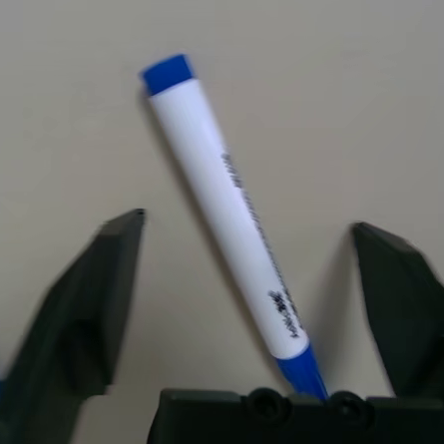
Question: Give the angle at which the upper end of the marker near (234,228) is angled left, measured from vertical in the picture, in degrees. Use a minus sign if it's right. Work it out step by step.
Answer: Ends: upper (160,62); lower (312,403)
Result: 24

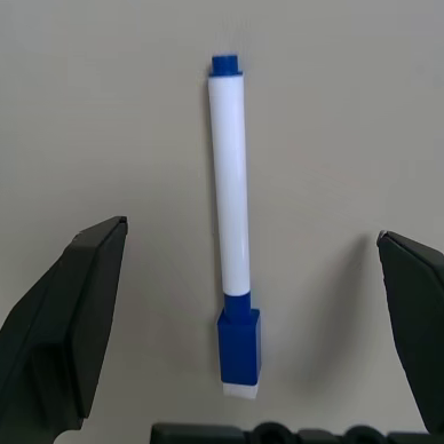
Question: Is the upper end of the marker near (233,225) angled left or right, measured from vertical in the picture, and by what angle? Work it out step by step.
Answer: Ends: upper (224,55); lower (242,399)
Result: 3 deg left

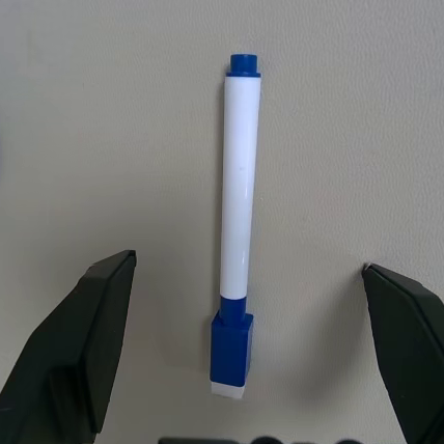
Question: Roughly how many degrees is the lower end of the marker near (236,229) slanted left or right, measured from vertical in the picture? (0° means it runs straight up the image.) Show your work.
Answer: Ends: lower (228,397); upper (243,54)
Result: 2 deg left

